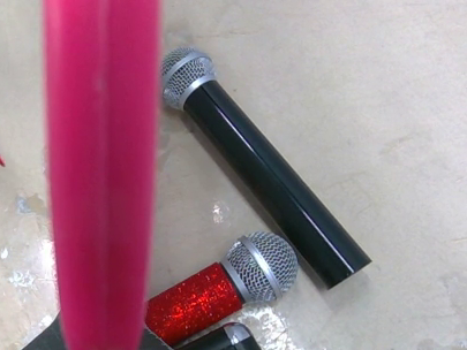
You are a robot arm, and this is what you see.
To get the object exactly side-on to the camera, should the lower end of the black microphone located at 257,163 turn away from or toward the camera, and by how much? turn it 17° away from the camera
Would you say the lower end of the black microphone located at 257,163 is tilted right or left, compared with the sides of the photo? right
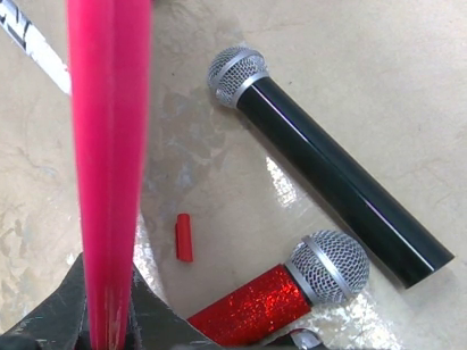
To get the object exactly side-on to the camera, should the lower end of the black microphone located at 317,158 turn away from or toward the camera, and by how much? turn it 16° away from the camera
